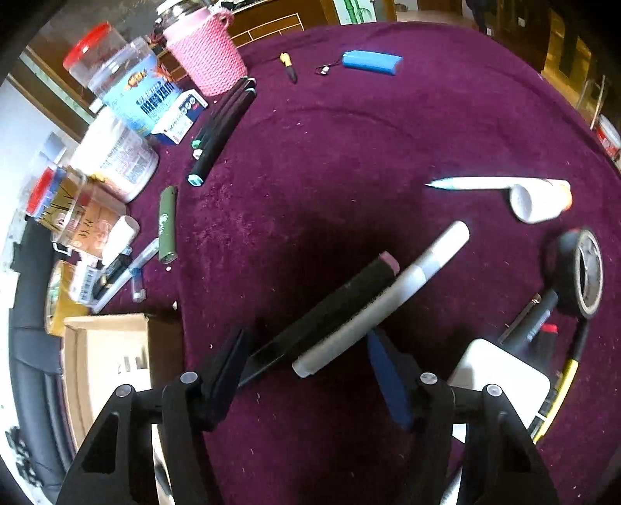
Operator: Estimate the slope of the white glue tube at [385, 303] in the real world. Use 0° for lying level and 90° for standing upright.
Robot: 0 degrees
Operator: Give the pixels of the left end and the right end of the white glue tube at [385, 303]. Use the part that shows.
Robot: [296, 373] and [466, 224]
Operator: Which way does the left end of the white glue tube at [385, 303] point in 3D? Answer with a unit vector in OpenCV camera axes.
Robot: x=-0.77, y=0.63, z=-0.04
